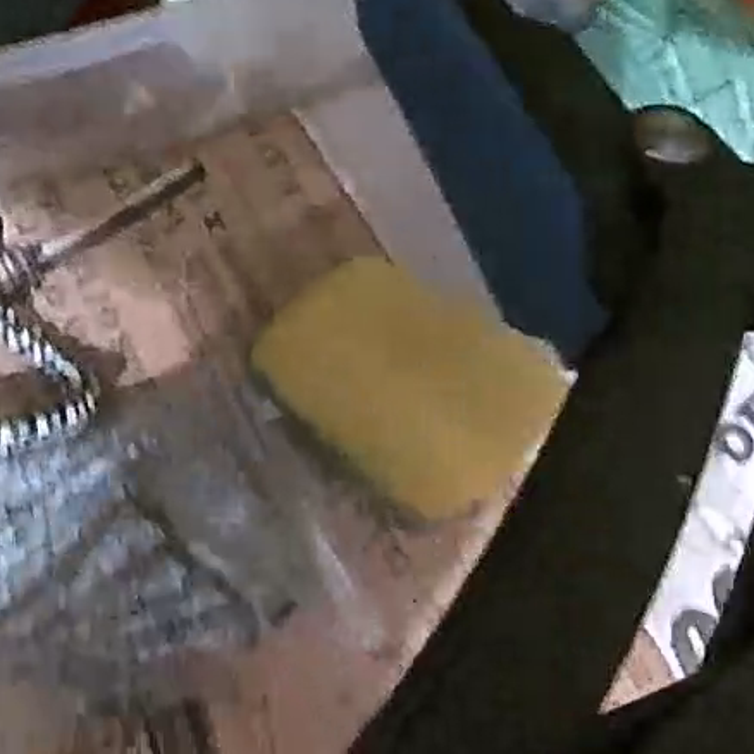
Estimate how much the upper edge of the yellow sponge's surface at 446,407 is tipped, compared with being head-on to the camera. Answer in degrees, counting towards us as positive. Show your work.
Normal (right, down, forward): (0.17, -0.44, -0.88)
Result: -25
